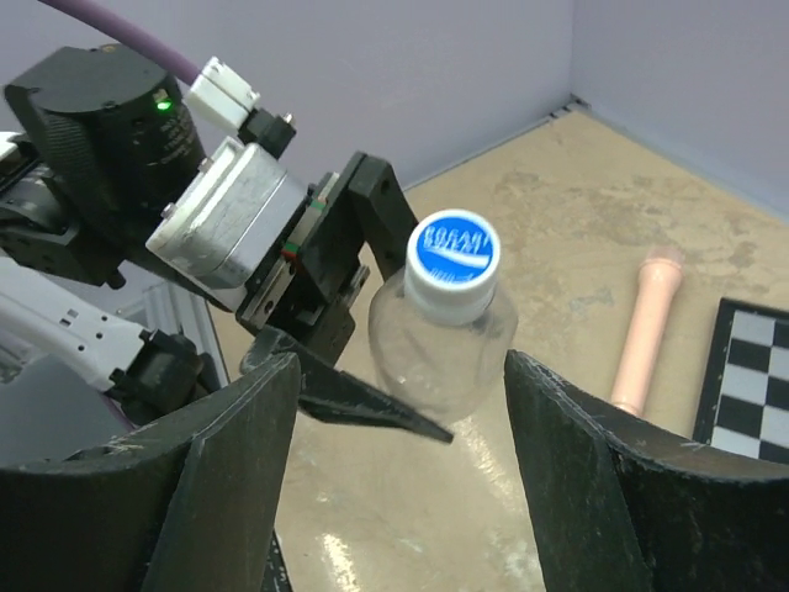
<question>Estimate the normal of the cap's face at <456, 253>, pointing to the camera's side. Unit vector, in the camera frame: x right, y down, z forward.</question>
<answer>(-0.07, -0.35, -0.93)</answer>
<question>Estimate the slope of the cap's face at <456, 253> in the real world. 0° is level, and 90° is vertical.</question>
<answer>22 deg</answer>
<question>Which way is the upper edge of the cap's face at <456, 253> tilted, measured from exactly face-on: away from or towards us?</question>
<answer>away</answer>
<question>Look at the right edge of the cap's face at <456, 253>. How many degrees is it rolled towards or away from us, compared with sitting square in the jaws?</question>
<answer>towards by 3 deg</answer>
